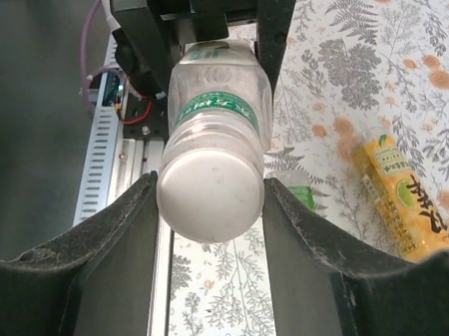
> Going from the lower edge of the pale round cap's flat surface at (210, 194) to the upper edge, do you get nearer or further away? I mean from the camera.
nearer
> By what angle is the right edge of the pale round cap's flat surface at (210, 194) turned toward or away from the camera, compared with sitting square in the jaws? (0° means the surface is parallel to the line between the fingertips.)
1 degree away
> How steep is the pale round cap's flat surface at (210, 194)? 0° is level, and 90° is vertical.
49 degrees
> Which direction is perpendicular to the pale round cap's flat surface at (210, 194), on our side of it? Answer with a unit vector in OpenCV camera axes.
[0.03, 0.38, -0.93]
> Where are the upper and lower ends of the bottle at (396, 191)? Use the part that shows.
(363, 133) and (432, 255)
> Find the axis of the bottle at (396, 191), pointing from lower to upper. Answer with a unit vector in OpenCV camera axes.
[-0.29, -0.86, 0.42]
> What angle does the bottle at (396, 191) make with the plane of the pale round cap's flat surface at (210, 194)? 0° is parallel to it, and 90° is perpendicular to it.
46 degrees
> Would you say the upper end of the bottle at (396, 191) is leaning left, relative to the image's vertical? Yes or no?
yes
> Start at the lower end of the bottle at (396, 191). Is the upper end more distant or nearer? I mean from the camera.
more distant
